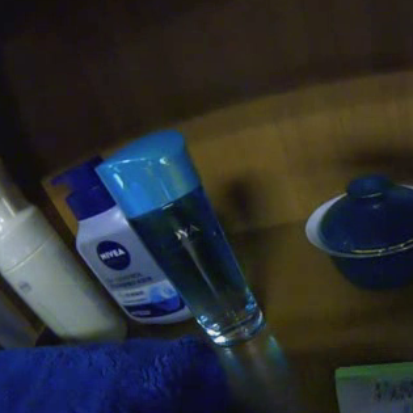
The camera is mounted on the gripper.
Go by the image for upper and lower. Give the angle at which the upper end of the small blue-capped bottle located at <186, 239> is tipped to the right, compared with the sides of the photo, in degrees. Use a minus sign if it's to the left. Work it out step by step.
Ends: upper <137, 139>; lower <244, 339>
Result: -28
